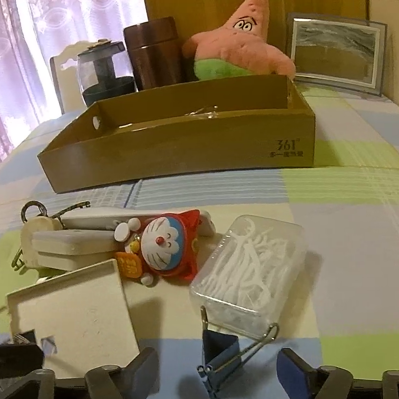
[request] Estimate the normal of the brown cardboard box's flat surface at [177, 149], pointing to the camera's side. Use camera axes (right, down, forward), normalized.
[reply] [-0.10, 0.58, -0.81]
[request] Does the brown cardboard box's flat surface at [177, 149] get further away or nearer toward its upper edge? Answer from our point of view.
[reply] Nearer
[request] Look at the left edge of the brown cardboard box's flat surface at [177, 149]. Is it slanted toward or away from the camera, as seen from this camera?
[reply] Away from the camera
